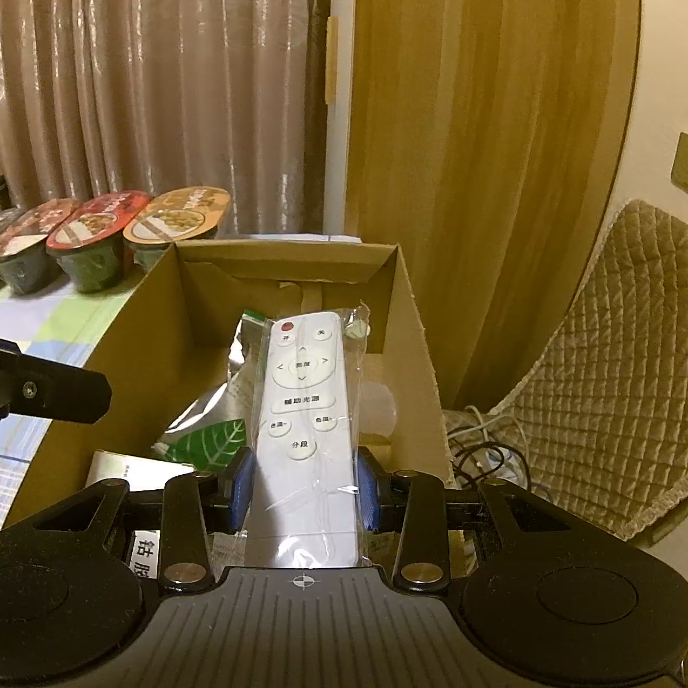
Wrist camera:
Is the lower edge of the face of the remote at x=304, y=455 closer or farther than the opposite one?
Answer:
Closer
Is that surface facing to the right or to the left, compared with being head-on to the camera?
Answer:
To the left
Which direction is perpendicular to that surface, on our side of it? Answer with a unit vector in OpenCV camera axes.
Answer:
[-0.10, -0.70, -0.71]
